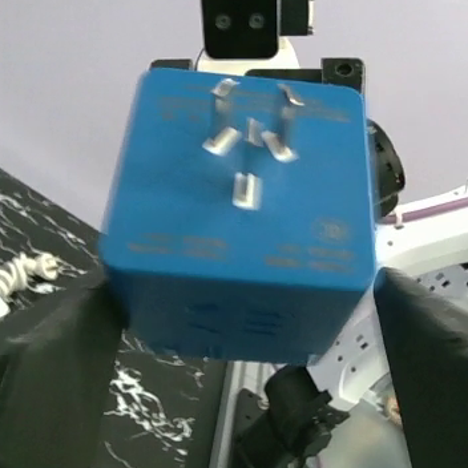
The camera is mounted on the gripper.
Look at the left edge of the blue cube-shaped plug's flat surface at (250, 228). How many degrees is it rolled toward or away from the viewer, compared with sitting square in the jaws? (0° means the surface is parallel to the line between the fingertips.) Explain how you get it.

Normal (right, down, forward): x=0.05, y=-0.46, z=-0.88
Line between the fingertips: x=1.00, y=0.01, z=-0.04
Result: toward the viewer by 5°

